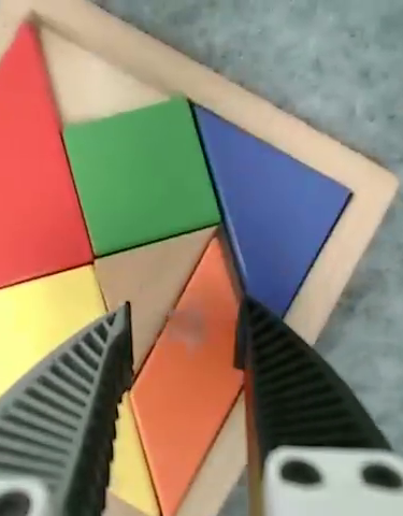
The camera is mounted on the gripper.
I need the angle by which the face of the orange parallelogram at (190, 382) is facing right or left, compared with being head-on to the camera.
left by 1°
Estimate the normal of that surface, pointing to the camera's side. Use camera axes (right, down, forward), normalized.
x=0.00, y=-0.07, z=-1.00
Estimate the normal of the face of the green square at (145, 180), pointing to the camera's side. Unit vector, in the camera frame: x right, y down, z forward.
x=0.02, y=-0.06, z=-1.00
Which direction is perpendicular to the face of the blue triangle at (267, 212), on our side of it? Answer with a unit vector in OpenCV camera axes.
x=0.02, y=-0.07, z=-1.00
